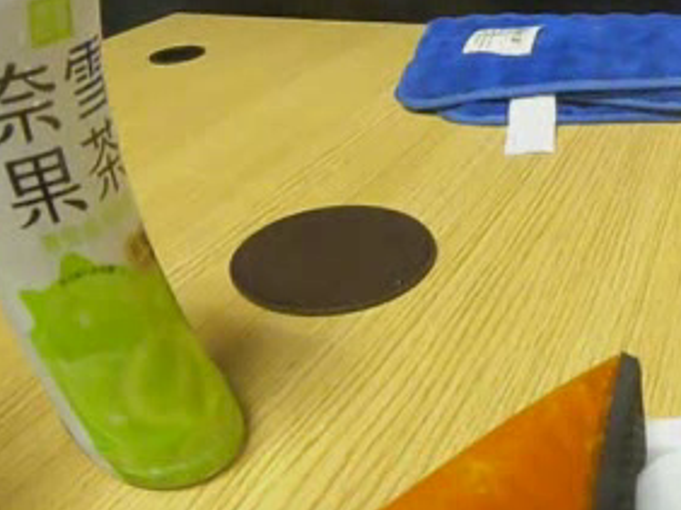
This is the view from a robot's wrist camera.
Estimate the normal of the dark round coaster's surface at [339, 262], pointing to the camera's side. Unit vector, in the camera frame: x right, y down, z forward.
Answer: x=-0.17, y=-0.85, z=-0.50
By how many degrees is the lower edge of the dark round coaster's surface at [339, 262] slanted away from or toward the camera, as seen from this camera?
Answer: toward the camera by 59°
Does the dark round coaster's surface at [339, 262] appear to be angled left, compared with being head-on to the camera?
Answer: yep
